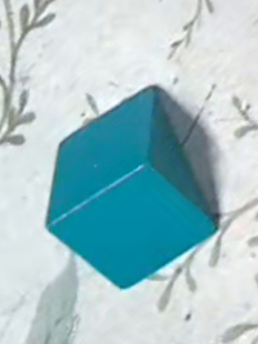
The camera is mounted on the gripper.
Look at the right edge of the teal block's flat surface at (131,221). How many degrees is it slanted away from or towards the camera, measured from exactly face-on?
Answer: 1 degree towards the camera
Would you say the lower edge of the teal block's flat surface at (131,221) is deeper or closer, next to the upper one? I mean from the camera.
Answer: deeper
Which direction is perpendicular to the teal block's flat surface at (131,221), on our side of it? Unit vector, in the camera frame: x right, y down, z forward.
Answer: x=-0.02, y=0.66, z=-0.75
